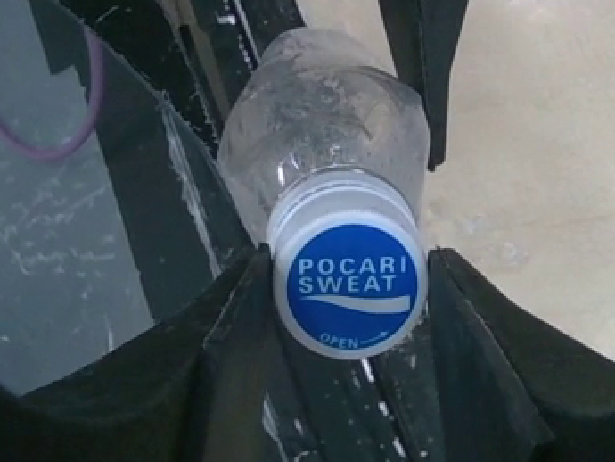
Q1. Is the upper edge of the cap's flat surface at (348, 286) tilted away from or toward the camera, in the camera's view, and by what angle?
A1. 24° toward

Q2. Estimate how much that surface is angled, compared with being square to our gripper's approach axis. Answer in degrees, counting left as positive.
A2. -7

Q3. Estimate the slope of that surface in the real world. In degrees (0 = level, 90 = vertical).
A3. 30°

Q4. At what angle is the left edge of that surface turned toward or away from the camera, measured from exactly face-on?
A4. 7° toward

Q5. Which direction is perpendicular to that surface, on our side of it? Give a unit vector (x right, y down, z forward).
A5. (0.05, 0.34, -0.94)

